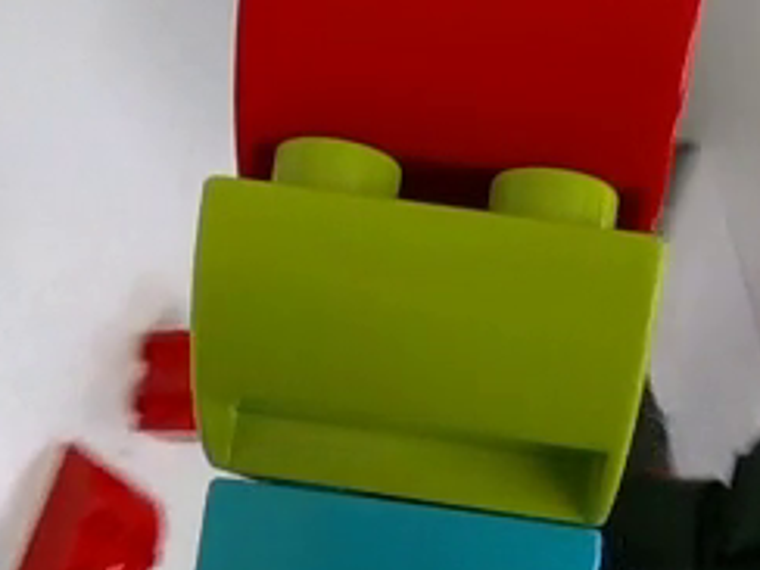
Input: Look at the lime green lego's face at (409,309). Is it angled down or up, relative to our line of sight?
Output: Down.
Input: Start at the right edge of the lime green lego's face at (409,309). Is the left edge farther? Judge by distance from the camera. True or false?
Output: True.
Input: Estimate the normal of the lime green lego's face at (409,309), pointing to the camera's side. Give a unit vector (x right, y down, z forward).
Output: [-0.20, 0.33, -0.92]
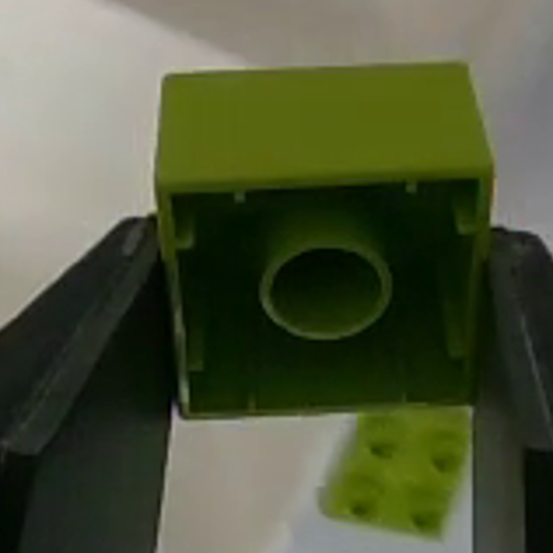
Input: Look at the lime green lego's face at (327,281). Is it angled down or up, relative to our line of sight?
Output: Down.
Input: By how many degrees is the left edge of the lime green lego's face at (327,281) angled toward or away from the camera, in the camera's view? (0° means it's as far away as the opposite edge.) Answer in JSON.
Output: {"direction": "toward", "degrees": 4}
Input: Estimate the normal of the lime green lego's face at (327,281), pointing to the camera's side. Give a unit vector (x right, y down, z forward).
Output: [0.03, 0.61, -0.79]
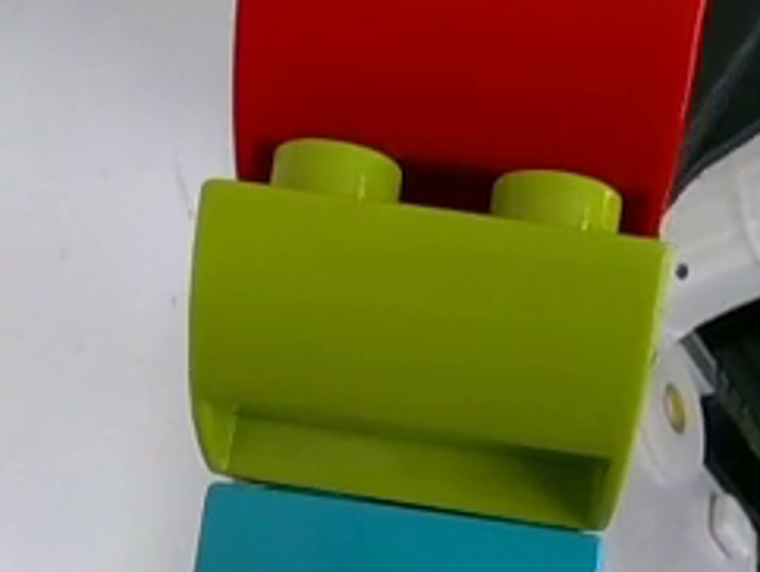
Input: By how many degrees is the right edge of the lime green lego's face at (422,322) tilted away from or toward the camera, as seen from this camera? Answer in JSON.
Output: {"direction": "toward", "degrees": 6}
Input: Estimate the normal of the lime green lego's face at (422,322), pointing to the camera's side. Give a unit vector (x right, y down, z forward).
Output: [-0.14, 0.12, -0.98]
